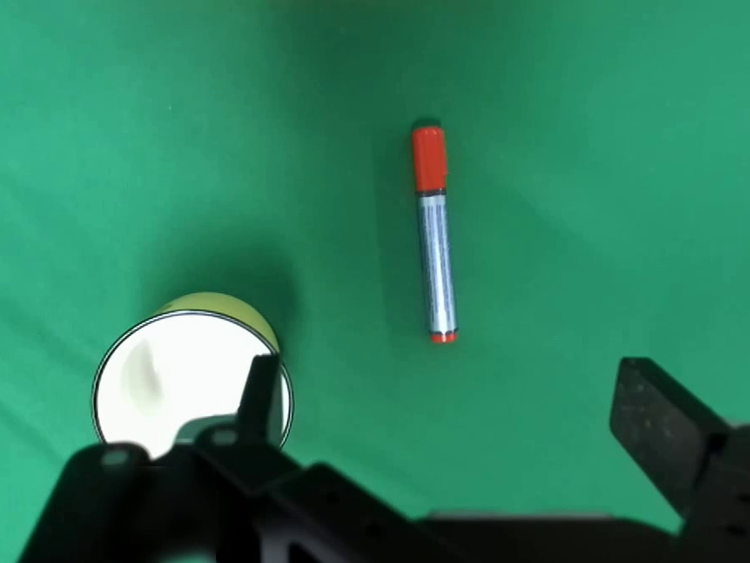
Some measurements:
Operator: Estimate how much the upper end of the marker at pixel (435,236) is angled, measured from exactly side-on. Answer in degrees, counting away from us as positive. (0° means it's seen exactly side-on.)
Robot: -7
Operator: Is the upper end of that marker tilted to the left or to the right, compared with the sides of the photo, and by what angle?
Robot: left by 5°
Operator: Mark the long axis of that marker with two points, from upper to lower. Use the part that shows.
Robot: (426,125) and (444,343)
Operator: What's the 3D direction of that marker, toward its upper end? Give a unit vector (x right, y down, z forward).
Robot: (-0.11, -0.98, -0.18)
